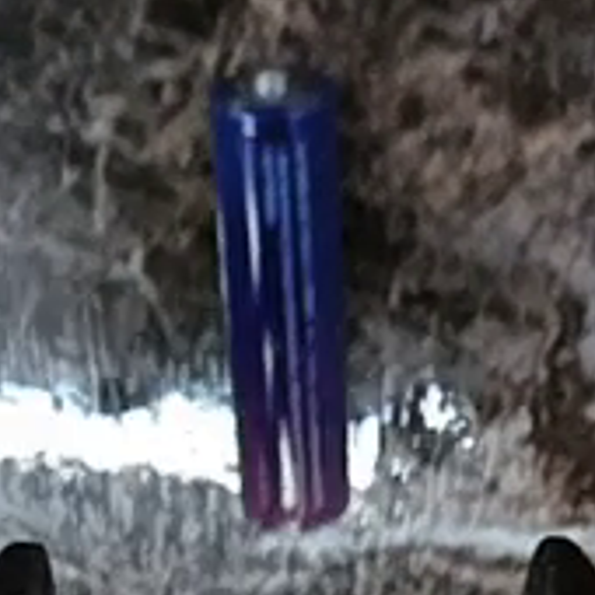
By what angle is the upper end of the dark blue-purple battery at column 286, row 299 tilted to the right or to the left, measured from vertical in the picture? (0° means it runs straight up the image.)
left by 2°
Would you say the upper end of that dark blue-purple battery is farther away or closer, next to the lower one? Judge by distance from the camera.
closer
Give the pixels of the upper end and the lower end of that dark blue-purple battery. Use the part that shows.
column 276, row 71 and column 295, row 527
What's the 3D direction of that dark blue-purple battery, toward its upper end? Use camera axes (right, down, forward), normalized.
x=-0.03, y=-0.84, z=-0.54
